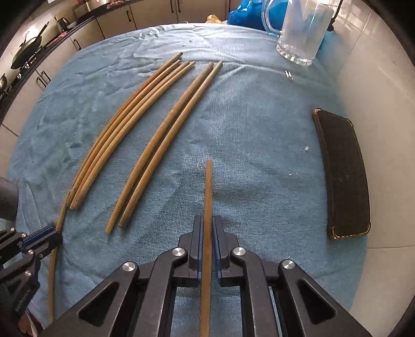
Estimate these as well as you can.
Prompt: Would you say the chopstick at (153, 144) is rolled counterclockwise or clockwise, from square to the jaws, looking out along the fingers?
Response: CW

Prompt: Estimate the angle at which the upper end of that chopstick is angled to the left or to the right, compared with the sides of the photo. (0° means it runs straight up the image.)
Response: right by 32 degrees

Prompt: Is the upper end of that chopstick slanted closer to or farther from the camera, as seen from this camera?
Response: farther

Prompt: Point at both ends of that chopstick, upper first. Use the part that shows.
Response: (213, 64) and (107, 233)

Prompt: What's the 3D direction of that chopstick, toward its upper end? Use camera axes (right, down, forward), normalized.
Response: x=0.42, y=-0.85, z=0.32

